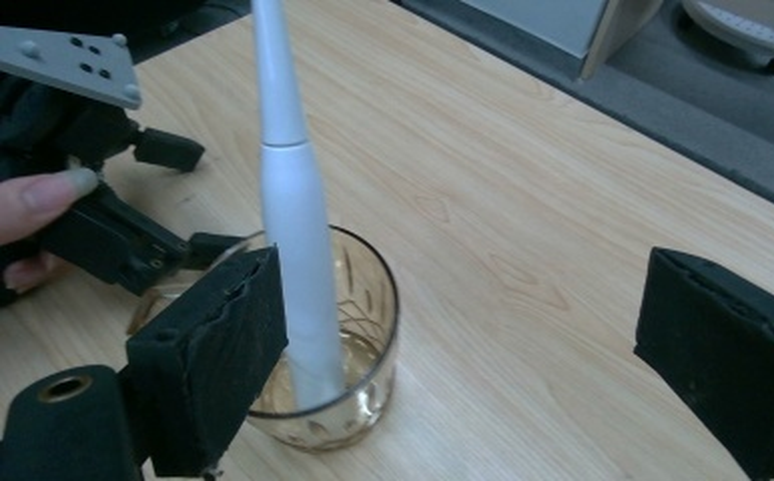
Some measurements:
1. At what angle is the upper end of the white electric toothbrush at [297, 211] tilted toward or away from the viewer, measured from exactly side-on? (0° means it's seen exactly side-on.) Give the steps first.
Ends: upper [264, 0]; lower [327, 403]
Axis, lower to upper (right, down, forward): (-0.07, -0.93, -0.37)
Result: 20° toward the viewer
